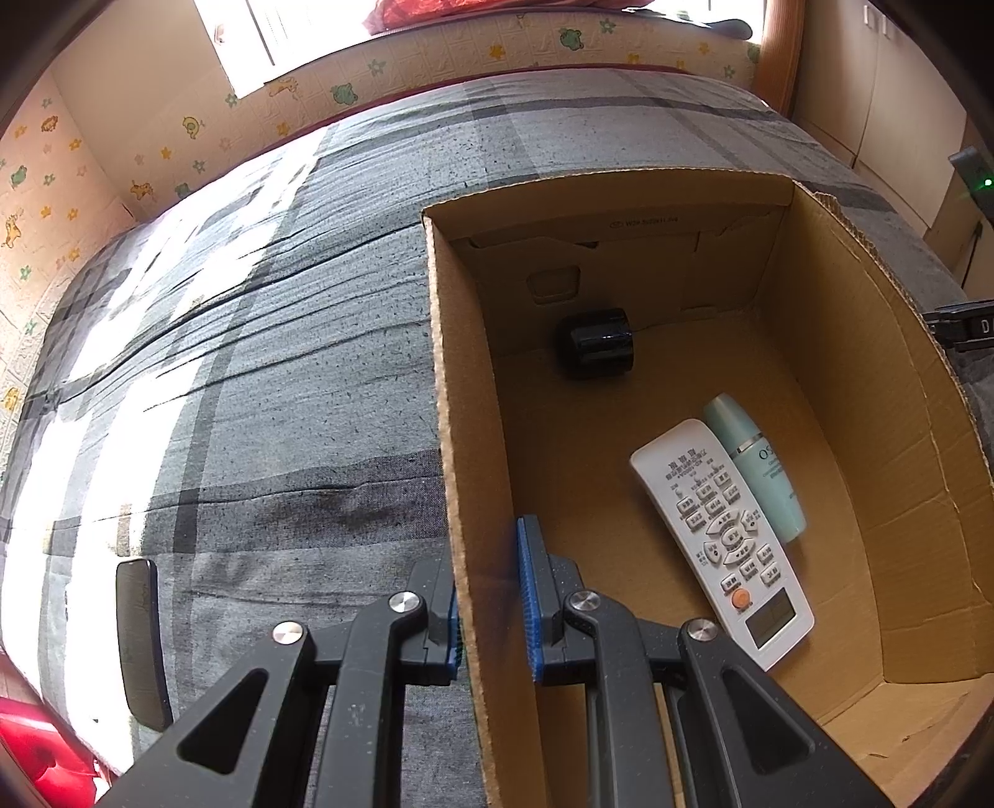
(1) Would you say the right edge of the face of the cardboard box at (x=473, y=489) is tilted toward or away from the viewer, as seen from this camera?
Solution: away
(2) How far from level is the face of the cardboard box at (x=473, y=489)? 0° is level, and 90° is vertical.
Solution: 76 degrees
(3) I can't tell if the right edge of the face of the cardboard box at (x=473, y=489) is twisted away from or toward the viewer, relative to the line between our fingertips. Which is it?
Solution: away
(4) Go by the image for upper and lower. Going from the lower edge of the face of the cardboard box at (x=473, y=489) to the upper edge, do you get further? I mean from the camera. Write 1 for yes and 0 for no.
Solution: 1
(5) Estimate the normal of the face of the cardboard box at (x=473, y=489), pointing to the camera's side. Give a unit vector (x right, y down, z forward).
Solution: [0.91, -0.32, -0.26]
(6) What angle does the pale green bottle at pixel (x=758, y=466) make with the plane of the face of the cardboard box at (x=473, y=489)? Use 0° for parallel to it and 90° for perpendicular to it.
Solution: 14 degrees
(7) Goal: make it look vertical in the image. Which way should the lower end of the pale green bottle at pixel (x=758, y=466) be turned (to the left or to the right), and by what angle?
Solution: turn it left by 31 degrees
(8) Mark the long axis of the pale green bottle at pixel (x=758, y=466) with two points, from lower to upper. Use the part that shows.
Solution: (x=797, y=537) and (x=714, y=398)
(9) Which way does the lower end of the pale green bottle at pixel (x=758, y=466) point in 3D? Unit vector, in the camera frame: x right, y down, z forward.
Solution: [0.39, 0.77, -0.50]
